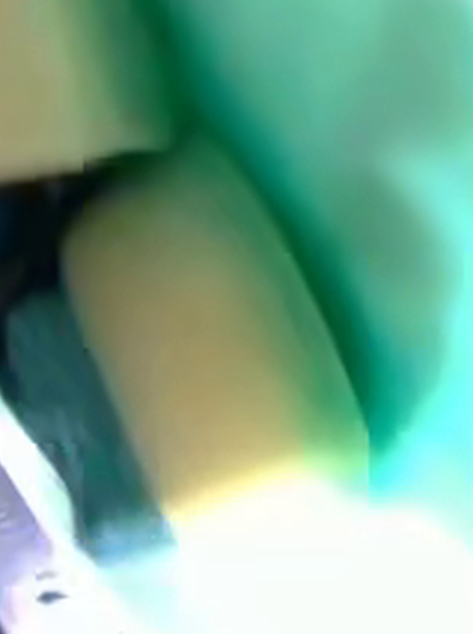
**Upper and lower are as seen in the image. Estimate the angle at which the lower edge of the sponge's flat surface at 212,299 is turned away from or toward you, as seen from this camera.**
Toward by 1°.

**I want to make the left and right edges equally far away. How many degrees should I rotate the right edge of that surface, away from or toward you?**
Turn it away from me by 8°.

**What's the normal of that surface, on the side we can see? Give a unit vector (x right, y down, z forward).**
x=-0.12, y=-0.01, z=-0.99

